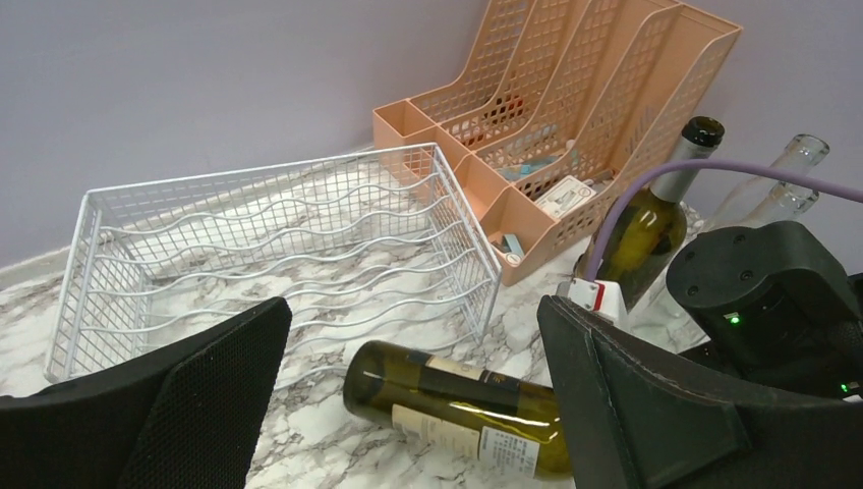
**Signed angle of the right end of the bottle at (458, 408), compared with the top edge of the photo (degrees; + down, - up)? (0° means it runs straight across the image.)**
21

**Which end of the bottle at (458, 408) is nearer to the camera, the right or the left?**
right

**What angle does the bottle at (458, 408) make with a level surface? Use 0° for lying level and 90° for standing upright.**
9°

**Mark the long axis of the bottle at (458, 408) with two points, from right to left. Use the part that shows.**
(577, 454) and (349, 366)

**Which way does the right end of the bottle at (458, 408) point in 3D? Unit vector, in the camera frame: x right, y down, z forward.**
x=0.91, y=0.25, z=-0.32

